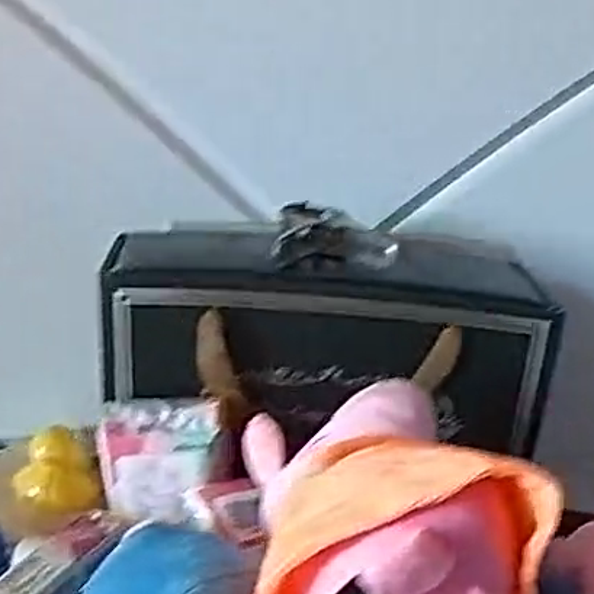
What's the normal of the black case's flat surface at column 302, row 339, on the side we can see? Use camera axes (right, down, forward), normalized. (0.04, 0.26, -0.96)
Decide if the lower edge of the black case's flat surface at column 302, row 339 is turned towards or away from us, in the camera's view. away
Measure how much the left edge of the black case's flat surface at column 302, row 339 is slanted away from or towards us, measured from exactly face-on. 3 deg towards
